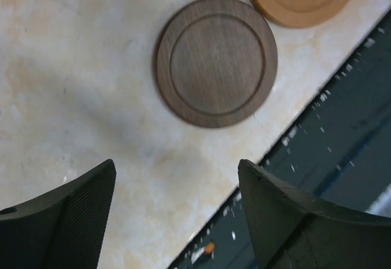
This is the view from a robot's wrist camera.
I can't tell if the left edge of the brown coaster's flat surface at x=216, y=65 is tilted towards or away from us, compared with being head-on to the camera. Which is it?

Towards

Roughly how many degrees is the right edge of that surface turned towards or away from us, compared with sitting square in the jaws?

8 deg away

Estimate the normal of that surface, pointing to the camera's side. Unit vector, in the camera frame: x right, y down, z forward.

x=0.21, y=0.25, z=-0.94

